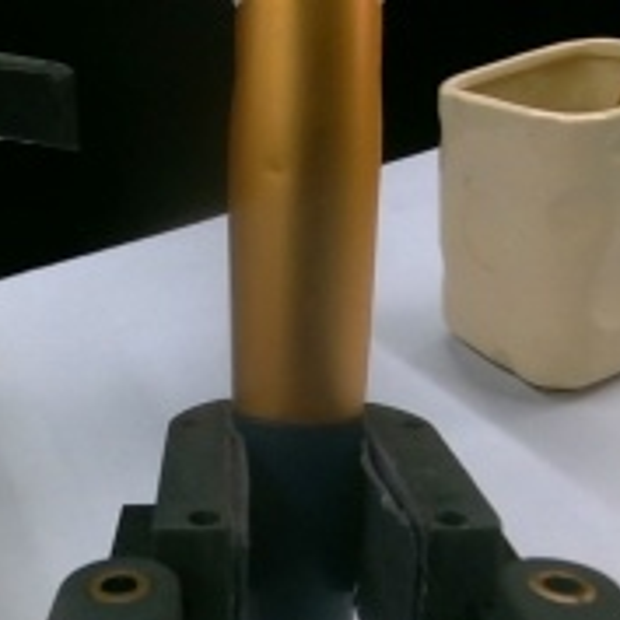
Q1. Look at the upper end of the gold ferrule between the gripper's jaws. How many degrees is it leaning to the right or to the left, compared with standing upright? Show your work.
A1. Ends: upper column 308, row 0; lower column 299, row 422
Axis, lower to upper (right, down, forward): (0.02, -0.98, -0.20)
Up: (-0.12, -0.87, -0.47)
Result: 9 deg right

